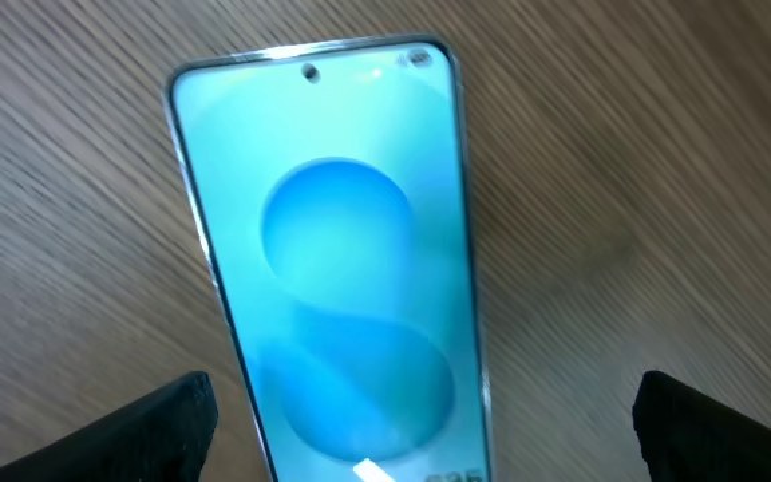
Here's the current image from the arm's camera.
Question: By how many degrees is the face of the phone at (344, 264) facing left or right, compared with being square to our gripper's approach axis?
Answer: 6 deg right

